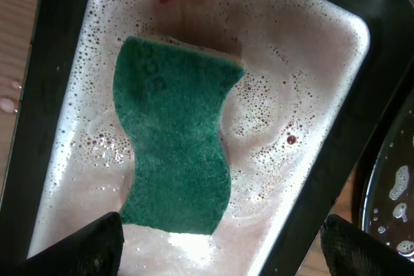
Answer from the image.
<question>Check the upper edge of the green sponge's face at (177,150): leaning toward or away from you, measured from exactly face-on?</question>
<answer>Toward.</answer>
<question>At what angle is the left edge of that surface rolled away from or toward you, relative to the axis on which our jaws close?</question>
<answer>8° toward.</answer>
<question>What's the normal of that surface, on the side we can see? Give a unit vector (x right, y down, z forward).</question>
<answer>x=0.09, y=0.28, z=-0.96</answer>
